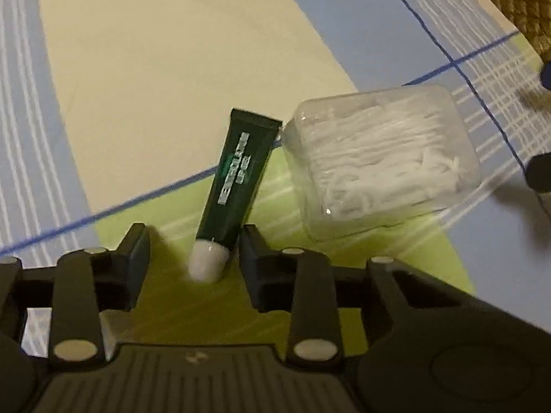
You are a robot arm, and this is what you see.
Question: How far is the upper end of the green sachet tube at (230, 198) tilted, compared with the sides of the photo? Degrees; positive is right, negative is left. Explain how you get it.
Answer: Ends: upper (259, 114); lower (200, 282)
Result: 20

